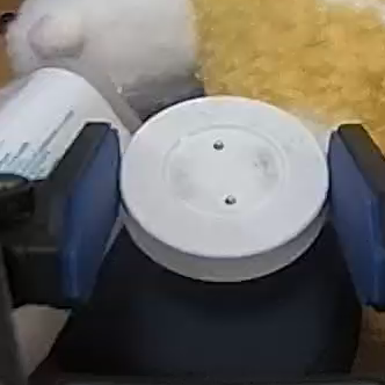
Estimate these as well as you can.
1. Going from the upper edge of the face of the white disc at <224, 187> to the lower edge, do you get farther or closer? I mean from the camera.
Closer.
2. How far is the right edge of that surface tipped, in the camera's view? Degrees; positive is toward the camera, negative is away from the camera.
1
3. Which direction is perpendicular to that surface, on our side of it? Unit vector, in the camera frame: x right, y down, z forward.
[-0.05, -0.52, -0.85]
